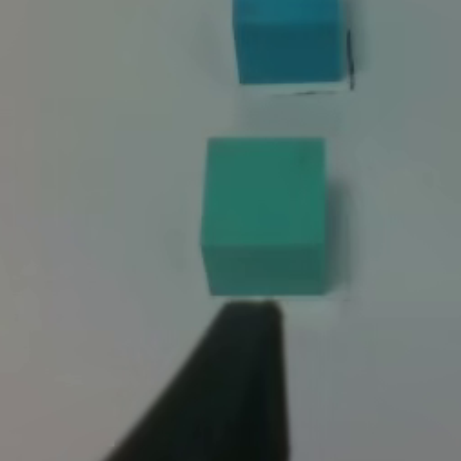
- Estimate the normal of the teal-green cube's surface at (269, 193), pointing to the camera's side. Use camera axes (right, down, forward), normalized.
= x=-0.05, y=-0.44, z=-0.90
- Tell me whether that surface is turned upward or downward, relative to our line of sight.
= up
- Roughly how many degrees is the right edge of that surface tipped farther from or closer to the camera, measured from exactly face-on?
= closer by 1 degree
